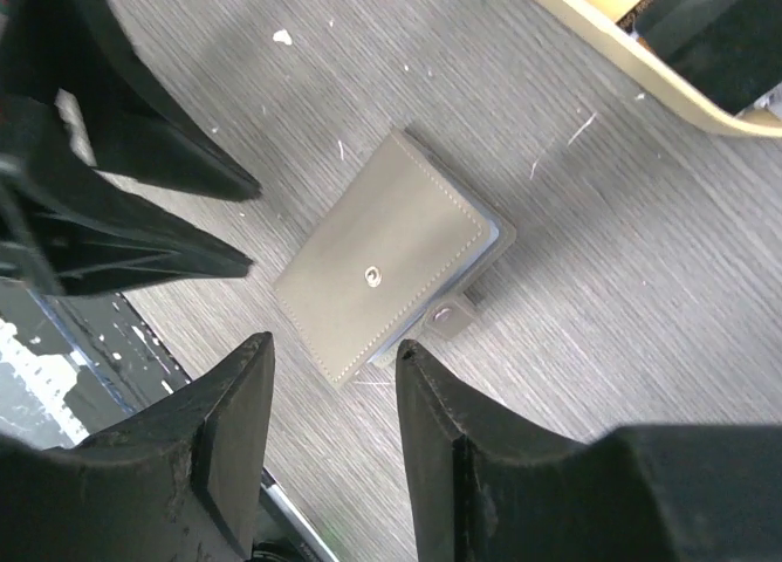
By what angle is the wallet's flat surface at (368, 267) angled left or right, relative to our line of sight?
39 deg left

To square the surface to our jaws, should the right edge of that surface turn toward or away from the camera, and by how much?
turn it 41 deg away from the camera

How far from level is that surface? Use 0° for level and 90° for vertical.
31 deg

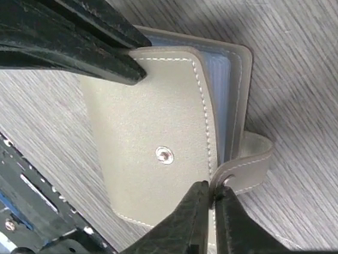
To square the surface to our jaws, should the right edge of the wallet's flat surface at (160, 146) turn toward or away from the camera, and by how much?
turn it 24 deg away from the camera

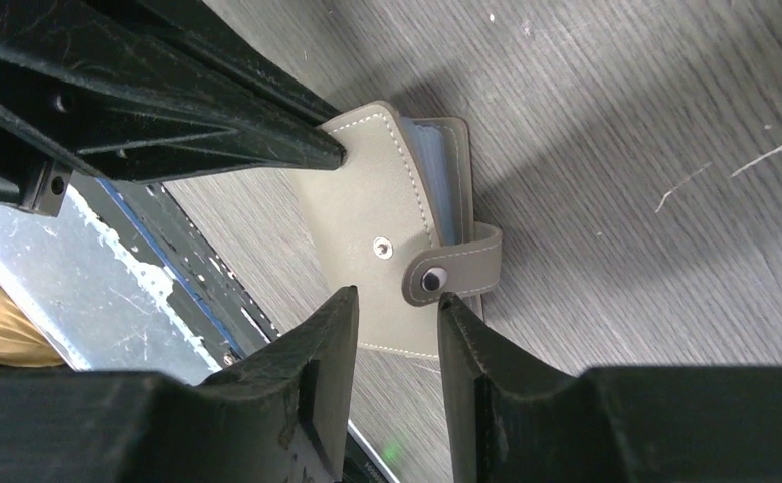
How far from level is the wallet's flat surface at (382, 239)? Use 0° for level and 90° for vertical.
4 deg

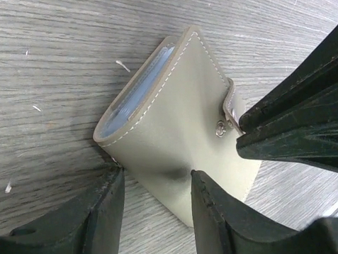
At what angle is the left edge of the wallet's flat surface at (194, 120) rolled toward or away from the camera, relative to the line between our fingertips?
43 deg toward the camera

